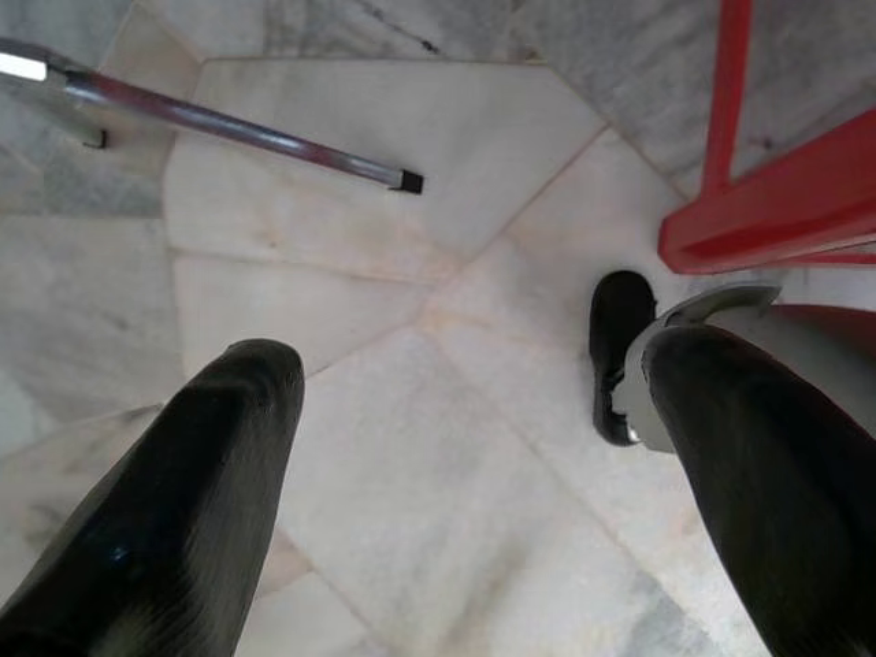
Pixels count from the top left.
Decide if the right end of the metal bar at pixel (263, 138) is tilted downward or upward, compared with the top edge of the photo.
Down

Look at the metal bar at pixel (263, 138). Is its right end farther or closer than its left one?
Farther

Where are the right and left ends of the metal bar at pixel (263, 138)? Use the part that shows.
(422, 186) and (65, 78)

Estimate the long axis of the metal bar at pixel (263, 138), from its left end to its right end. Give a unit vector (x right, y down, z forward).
x=0.62, y=-0.01, z=0.78

